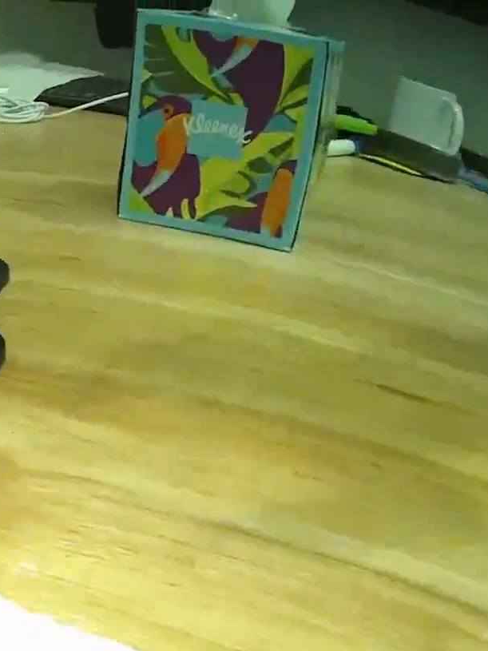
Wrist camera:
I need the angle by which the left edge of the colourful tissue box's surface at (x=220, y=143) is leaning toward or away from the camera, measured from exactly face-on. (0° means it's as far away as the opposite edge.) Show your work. Normal (right, down, forward): (-0.17, 0.28, -0.94)
Result: 11° away
